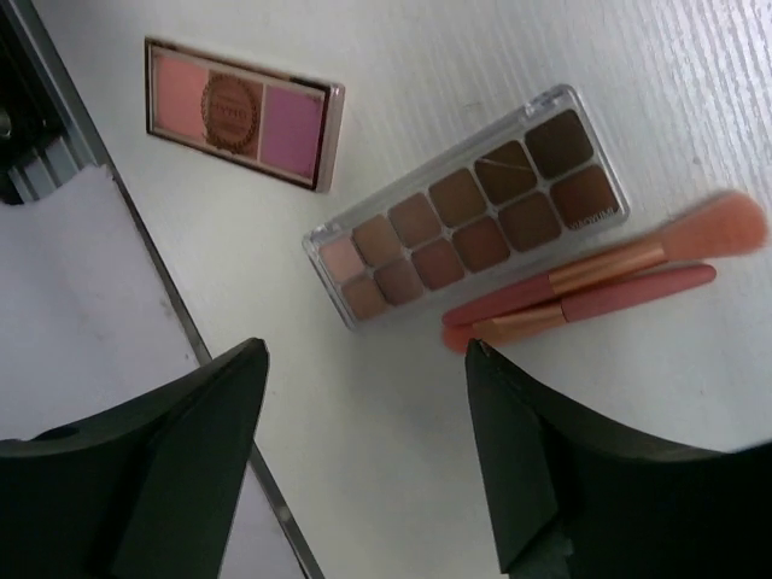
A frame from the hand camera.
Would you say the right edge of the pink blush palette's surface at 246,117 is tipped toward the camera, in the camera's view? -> yes
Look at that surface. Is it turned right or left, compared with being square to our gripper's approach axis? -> left
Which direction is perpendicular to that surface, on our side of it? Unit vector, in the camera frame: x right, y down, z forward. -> [-0.42, 0.32, -0.85]
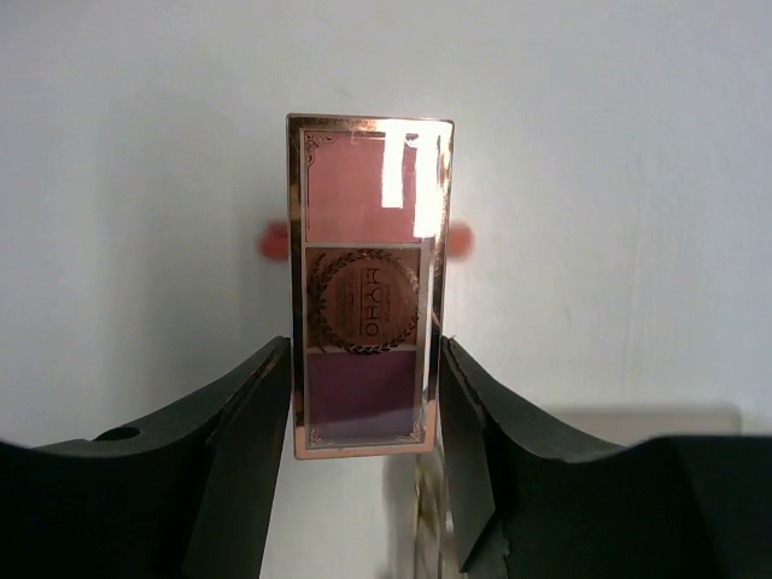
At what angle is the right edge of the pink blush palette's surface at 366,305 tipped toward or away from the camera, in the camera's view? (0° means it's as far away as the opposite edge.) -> 5 deg away
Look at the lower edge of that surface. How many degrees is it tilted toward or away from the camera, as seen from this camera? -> 10 deg away
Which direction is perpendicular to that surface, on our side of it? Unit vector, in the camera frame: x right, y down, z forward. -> [0.13, 0.14, -0.98]
